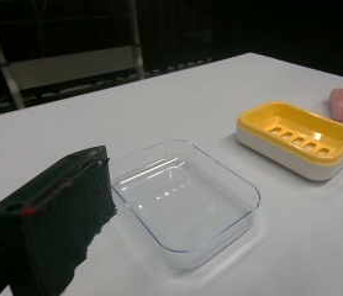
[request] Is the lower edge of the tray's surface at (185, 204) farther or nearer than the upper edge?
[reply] Nearer
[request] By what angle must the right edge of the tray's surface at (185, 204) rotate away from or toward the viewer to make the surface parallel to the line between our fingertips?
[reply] Turn it 2° toward the viewer
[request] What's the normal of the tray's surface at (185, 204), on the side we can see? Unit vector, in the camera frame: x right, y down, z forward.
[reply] [-0.06, -0.83, -0.55]
